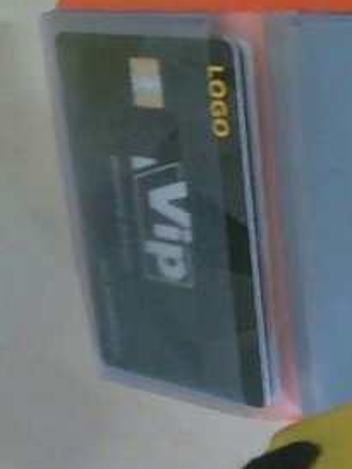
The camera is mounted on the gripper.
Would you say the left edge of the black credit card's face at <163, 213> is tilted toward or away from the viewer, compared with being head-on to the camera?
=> away from the viewer
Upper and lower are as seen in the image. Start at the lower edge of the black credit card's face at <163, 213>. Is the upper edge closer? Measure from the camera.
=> yes
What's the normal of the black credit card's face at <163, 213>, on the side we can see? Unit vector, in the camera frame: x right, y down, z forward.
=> [-0.76, 0.31, -0.58]
